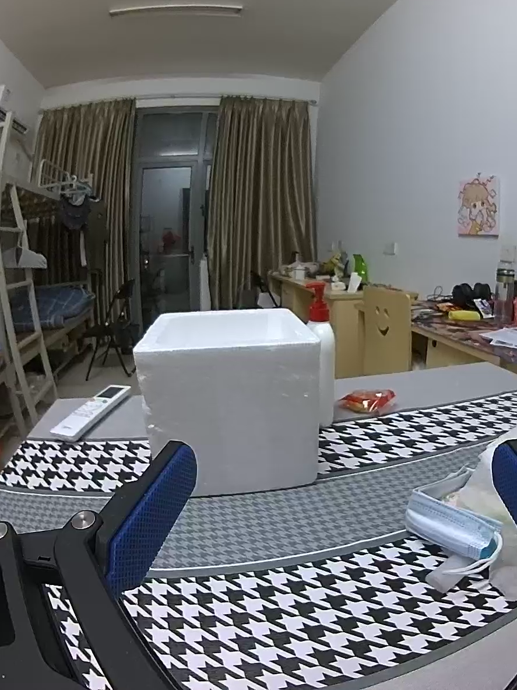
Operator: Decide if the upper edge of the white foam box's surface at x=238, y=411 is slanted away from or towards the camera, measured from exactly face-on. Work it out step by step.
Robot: Normal (right, down, forward): (0.11, 0.26, -0.96)
Result: towards
